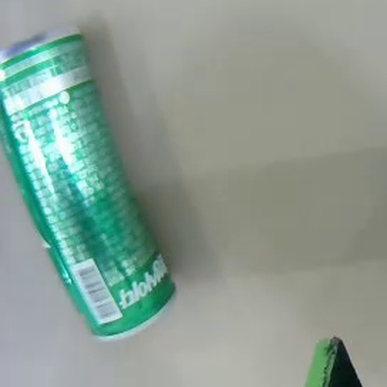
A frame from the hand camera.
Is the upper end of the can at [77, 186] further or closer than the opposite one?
closer
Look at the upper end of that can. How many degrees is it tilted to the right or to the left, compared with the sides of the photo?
18° left
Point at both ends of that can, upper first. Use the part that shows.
[39, 34] and [137, 330]
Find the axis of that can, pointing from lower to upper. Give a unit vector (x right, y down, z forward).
x=-0.31, y=-0.92, z=-0.24
